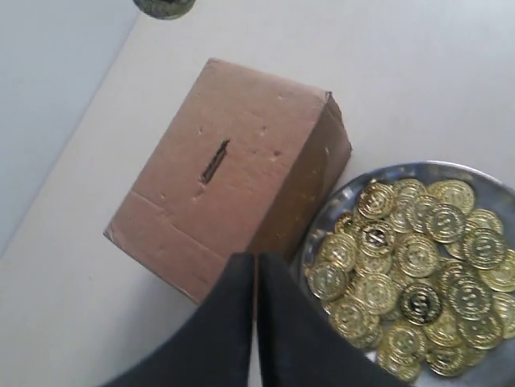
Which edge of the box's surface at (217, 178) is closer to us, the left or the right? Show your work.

Normal (right, down, forward): (-0.38, -0.31, -0.87)
Result: The right edge

